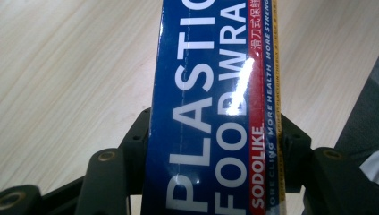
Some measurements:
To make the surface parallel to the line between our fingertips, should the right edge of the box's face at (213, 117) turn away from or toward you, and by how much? Turn it away from me by 7 degrees
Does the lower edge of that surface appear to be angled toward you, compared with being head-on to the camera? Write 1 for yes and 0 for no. 1
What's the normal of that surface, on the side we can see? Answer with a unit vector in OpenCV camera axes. x=-0.12, y=-0.21, z=-0.97
